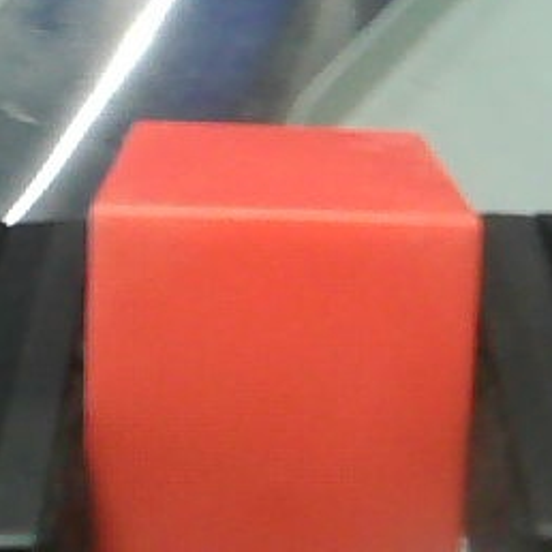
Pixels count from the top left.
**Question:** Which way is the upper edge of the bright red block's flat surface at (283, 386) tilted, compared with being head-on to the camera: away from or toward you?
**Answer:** Toward.

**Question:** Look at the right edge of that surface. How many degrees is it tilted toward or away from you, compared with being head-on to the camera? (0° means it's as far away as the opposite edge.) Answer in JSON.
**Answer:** {"direction": "away", "degrees": 7}

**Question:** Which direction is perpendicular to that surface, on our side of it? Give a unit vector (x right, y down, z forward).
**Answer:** x=0.10, y=0.46, z=-0.88

